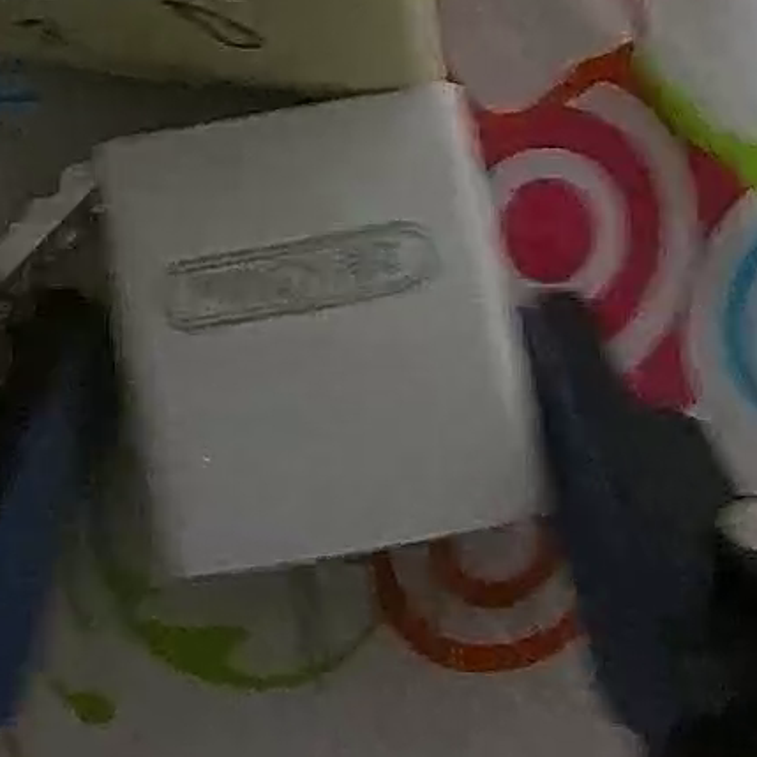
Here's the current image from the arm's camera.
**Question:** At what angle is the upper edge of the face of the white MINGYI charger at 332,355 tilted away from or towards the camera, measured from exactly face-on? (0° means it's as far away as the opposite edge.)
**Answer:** 6° away from the camera.

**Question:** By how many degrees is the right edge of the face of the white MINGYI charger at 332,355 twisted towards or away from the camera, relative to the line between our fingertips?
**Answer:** 3° towards the camera.

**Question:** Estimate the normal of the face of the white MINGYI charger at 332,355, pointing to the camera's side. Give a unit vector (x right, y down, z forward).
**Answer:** x=0.02, y=-0.09, z=-1.00

